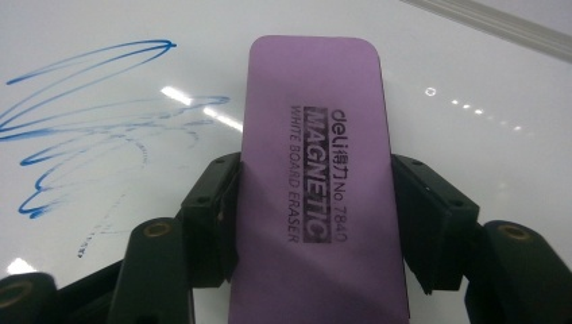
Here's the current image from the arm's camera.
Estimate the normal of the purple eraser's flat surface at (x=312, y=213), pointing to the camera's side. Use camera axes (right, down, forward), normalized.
[-0.01, -0.26, -0.97]

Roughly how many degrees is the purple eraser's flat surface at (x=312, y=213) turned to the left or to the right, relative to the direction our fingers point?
2 deg to the left

